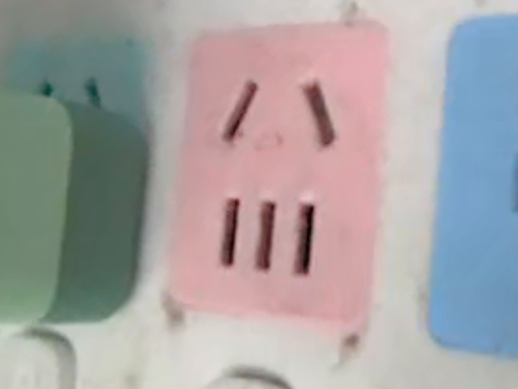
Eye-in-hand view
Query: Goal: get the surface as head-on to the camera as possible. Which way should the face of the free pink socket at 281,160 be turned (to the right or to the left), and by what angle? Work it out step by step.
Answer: Normal (right, down, forward): (-0.70, -0.08, -0.71)
Result: turn it right by 43 degrees
